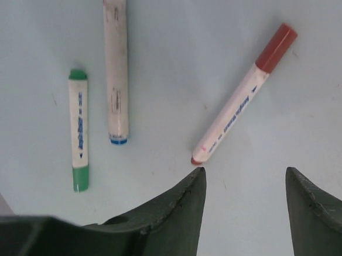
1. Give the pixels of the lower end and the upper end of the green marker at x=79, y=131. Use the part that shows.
x=81, y=191 and x=77, y=69
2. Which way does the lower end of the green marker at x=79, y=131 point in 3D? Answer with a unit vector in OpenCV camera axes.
x=-0.12, y=0.90, z=0.43
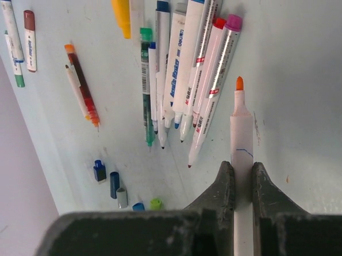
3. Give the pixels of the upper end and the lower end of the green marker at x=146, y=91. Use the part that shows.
x=143, y=27 and x=149, y=150
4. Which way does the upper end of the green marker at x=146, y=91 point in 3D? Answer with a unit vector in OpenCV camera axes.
x=-0.01, y=-0.90, z=-0.43
